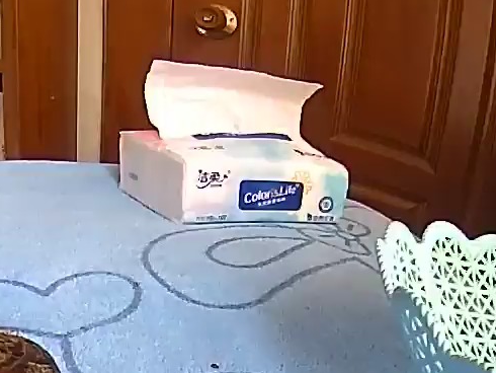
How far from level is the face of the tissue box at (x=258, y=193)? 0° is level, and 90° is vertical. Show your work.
Normal (right, down, forward): (0.54, 0.23, -0.81)
Up: (0.16, -0.96, -0.22)
Result: 88 deg
